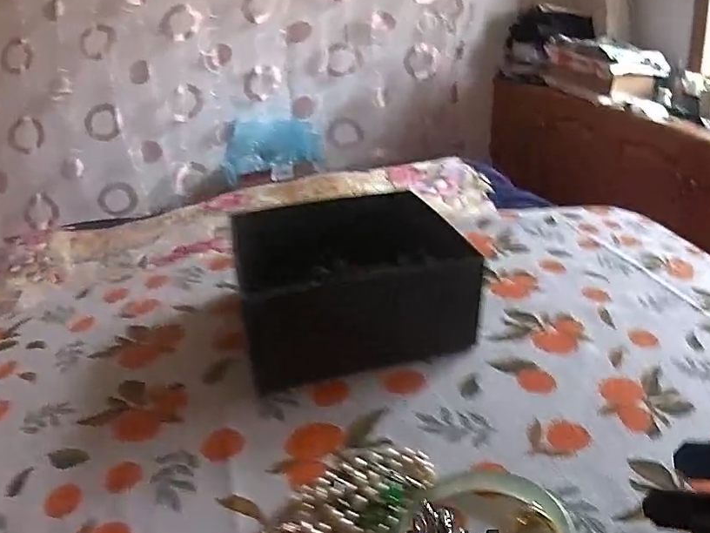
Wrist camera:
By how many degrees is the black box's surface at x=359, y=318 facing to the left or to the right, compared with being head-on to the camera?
18 degrees right
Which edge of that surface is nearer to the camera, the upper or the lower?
upper
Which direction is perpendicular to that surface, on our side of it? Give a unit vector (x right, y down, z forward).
[0.26, 0.42, -0.87]
